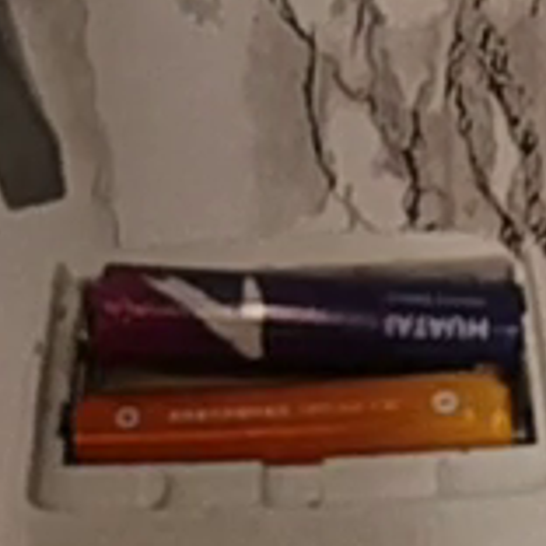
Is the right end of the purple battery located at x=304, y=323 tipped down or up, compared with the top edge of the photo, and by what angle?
1 deg down

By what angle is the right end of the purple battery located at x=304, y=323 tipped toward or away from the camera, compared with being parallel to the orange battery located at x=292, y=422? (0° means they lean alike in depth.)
2 deg away from the camera

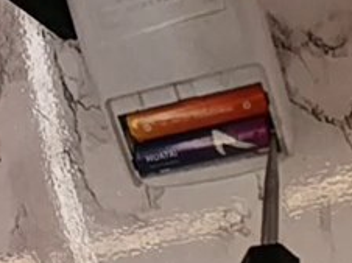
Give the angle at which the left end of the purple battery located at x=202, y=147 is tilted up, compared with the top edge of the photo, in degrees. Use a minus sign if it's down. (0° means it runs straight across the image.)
-12

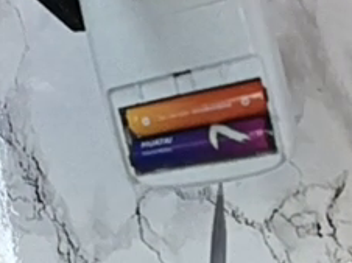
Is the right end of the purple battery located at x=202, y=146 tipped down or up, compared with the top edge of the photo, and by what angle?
9 deg up

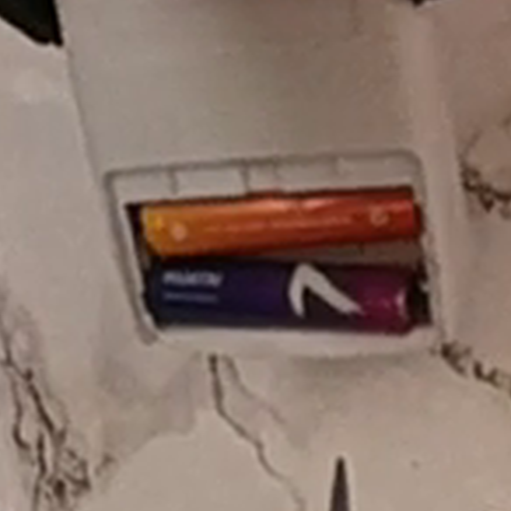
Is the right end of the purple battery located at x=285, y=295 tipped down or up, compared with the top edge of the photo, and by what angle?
3 deg down

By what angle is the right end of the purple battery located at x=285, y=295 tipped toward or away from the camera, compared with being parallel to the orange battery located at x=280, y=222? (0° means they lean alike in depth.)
3 deg toward the camera

